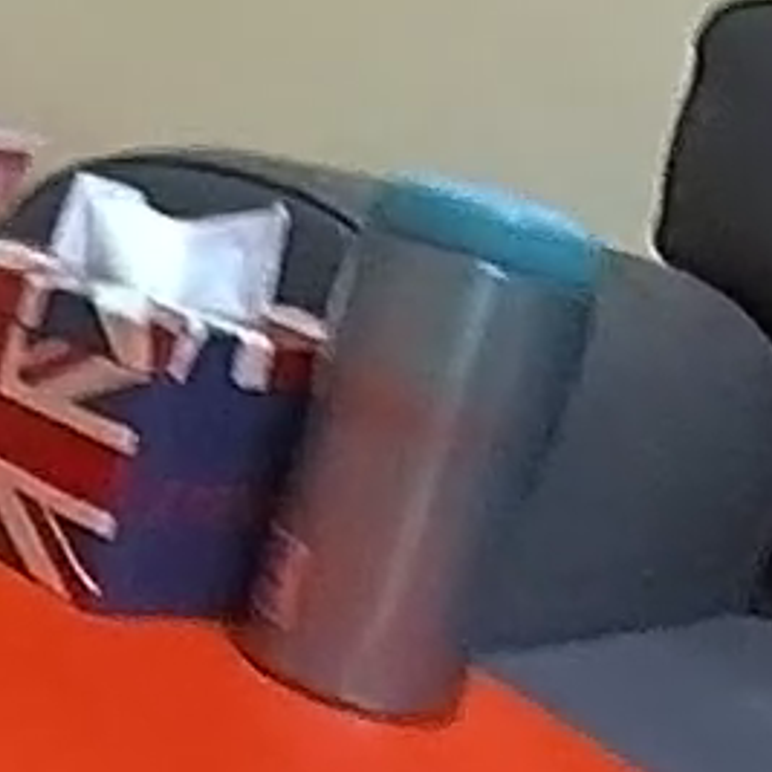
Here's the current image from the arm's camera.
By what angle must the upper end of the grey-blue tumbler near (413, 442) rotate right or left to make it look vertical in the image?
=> Turn it 19 degrees left
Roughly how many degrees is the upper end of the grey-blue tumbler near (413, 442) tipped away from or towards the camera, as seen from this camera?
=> 8 degrees towards
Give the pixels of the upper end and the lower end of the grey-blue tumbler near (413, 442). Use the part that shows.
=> (499, 191) and (326, 698)
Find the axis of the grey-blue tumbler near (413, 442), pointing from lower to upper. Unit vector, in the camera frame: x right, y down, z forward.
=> (0.31, -0.94, -0.11)
